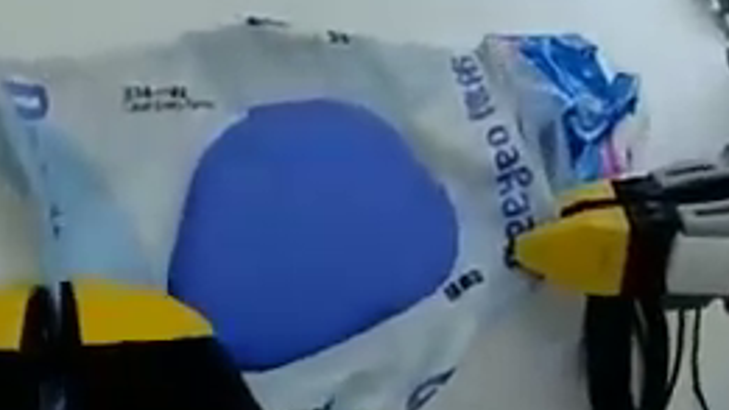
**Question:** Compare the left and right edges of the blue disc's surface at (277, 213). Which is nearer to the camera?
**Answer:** left

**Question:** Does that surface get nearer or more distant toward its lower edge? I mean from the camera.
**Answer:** nearer

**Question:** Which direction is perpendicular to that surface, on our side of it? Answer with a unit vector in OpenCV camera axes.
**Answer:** [0.73, -0.17, -0.66]

